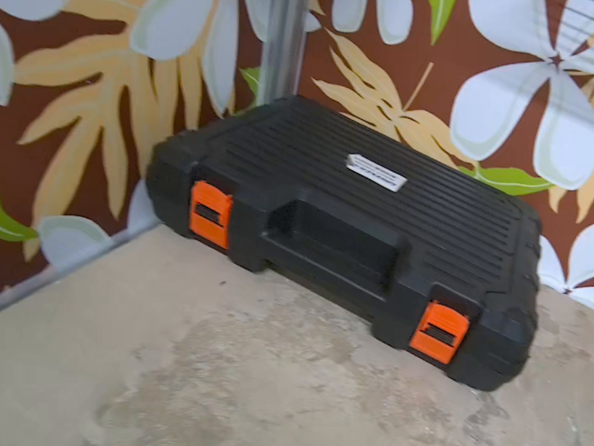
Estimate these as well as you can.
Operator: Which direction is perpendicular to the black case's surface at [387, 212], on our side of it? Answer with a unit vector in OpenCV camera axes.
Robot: (0.19, -0.83, -0.52)
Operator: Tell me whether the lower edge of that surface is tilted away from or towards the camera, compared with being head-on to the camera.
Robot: towards
